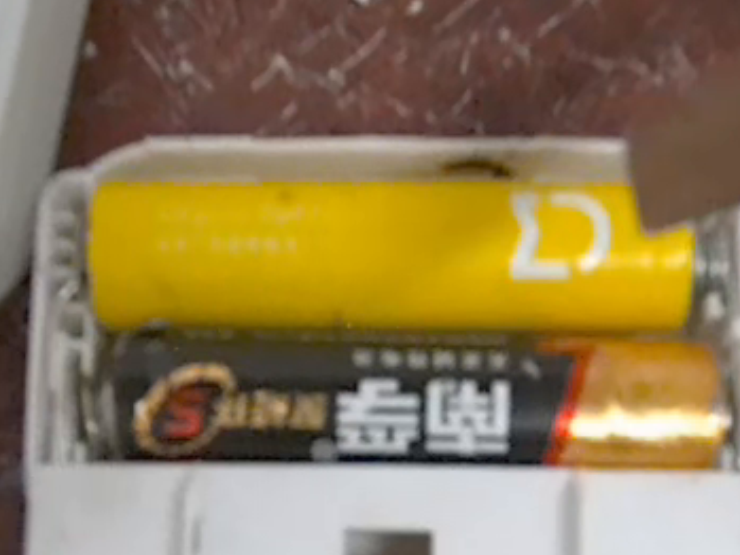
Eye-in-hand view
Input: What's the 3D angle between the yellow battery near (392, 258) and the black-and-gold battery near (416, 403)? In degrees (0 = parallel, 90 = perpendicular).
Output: 2°
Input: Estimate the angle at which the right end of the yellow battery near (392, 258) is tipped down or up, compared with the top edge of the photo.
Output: up by 1°
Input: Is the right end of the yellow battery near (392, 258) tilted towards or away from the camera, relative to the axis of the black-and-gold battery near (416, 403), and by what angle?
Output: towards by 1°
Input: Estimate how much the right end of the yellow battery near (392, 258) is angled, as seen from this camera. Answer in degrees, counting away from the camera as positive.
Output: -3
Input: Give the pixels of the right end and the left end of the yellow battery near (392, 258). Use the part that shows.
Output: (697, 254) and (88, 262)
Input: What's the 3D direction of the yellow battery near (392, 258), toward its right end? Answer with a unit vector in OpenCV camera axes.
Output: (1.00, -0.01, -0.07)
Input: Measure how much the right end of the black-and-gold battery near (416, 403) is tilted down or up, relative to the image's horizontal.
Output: down by 1°
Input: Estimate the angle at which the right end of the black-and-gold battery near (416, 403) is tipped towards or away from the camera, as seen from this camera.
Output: towards by 1°
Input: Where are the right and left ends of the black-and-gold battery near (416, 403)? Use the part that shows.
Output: (733, 408) and (100, 399)
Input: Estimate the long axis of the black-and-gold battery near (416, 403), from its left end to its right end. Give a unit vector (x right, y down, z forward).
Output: (1.00, 0.01, -0.05)
